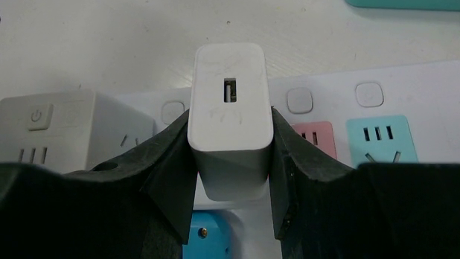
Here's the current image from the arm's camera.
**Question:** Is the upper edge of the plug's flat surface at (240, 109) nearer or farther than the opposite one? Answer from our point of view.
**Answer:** farther

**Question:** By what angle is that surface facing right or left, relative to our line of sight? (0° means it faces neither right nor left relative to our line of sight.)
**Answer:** 3 deg left

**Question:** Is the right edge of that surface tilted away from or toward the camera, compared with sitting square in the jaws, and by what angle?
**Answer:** 2 deg toward

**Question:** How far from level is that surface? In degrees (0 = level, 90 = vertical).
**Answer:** 17 deg

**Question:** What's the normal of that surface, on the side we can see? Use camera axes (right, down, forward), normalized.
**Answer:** x=-0.08, y=-0.47, z=-0.88

